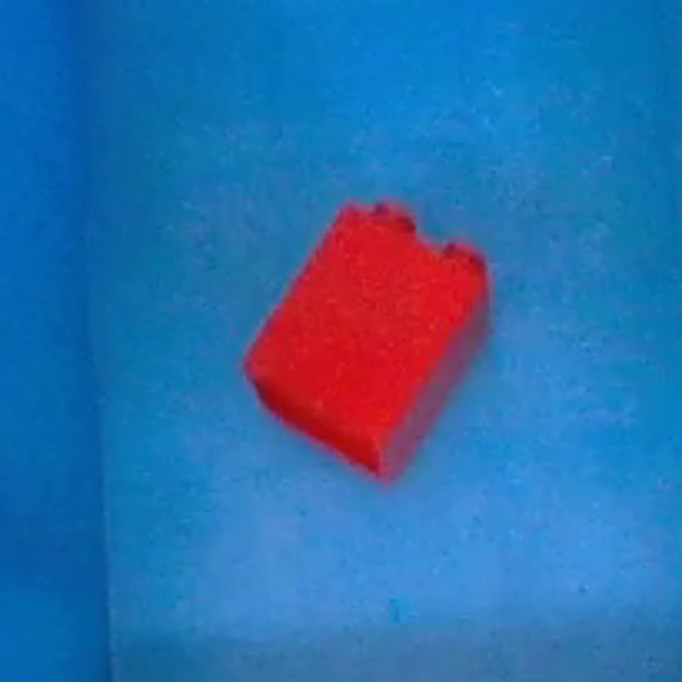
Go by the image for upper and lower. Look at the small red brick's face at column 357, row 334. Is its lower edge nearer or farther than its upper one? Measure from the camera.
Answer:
nearer
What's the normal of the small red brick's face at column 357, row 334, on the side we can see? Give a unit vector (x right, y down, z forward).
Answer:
(-0.13, -0.35, -0.93)
